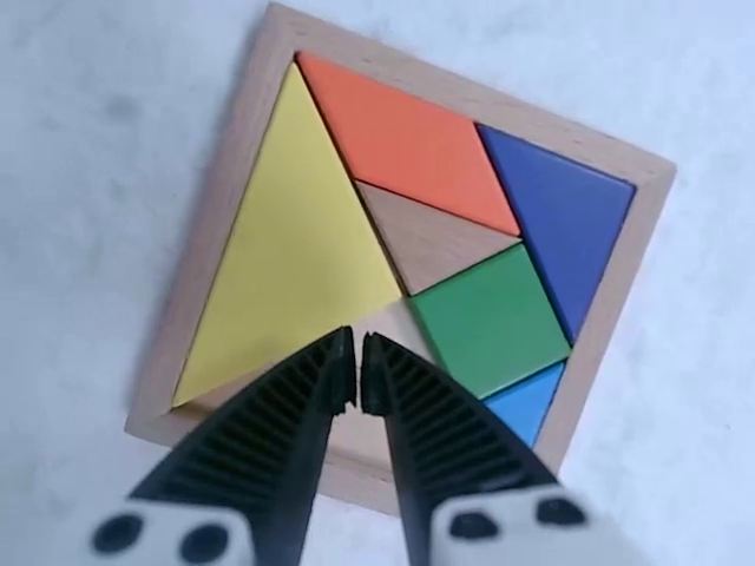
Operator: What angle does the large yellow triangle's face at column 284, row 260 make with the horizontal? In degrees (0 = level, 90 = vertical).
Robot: 2°
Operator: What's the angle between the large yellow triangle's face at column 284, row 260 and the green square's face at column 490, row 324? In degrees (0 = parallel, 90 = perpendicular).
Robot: 3°
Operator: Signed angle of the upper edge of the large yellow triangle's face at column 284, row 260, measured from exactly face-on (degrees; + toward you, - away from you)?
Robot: 2
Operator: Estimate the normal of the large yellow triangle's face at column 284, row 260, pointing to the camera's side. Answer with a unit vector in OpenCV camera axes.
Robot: x=0.03, y=0.08, z=-1.00
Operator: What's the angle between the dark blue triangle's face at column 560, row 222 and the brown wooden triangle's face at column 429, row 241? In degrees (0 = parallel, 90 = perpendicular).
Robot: 1°
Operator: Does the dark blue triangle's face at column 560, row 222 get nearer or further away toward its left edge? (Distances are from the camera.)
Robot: Nearer
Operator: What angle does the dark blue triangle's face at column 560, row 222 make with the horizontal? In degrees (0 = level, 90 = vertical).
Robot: 3°
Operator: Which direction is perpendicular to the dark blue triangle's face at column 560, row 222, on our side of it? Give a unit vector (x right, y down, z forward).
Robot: x=0.08, y=0.03, z=-1.00
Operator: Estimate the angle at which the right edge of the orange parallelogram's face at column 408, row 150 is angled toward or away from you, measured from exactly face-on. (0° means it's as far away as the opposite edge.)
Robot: Away by 7°
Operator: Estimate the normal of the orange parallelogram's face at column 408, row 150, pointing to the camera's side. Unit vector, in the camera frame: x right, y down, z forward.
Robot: x=0.06, y=0.04, z=-1.00
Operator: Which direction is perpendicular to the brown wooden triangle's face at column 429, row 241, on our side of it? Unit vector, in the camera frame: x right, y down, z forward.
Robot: x=0.06, y=0.04, z=-1.00
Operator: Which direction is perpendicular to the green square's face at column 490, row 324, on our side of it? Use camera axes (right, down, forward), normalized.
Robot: x=0.07, y=0.04, z=-1.00
